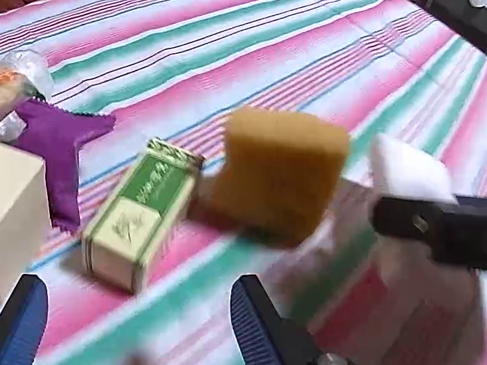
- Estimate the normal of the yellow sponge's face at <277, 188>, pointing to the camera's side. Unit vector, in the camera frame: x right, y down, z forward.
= (-0.18, 0.71, -0.68)
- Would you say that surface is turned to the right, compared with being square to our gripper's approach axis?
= no
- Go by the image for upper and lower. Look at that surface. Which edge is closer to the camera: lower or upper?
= upper
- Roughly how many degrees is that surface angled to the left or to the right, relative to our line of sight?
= 10° left
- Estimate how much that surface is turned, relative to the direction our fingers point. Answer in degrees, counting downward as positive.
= 33
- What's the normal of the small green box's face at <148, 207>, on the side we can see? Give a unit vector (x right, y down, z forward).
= (0.28, -0.64, -0.72)
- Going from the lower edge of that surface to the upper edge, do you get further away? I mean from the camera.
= yes
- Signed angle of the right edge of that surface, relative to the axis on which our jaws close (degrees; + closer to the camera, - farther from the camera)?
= -4
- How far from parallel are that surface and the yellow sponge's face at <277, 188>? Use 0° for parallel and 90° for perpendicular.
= 89°
